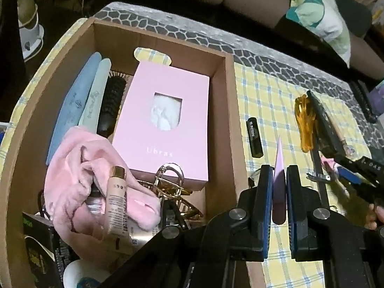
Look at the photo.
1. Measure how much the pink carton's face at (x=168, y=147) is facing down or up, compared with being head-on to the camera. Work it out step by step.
Normal (right, down, forward): x=0.22, y=-0.52, z=-0.82
Result: 31 degrees up.
